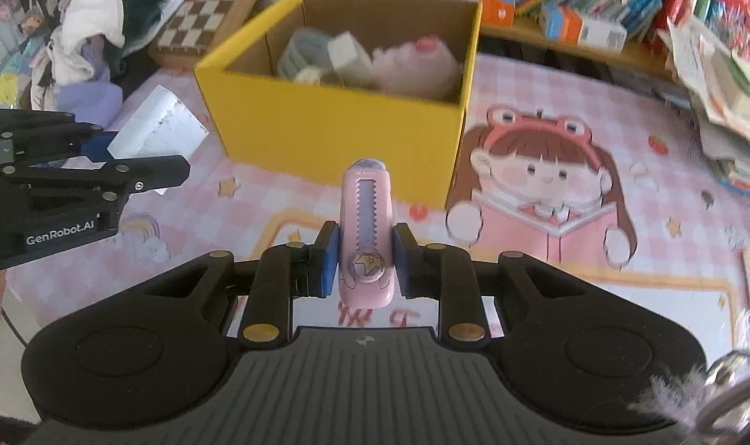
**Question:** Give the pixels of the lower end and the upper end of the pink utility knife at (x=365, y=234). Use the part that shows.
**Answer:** (x=365, y=308) and (x=365, y=159)

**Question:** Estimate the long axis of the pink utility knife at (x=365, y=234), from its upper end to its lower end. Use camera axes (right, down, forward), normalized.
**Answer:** x=0.02, y=0.92, z=-0.39

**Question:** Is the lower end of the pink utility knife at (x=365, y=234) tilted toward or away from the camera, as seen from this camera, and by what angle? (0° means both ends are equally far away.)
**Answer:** toward the camera by 22°

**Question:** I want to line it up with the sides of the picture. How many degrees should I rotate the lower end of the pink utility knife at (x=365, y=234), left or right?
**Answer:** 0°

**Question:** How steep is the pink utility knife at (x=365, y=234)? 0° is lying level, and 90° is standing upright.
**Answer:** 9°

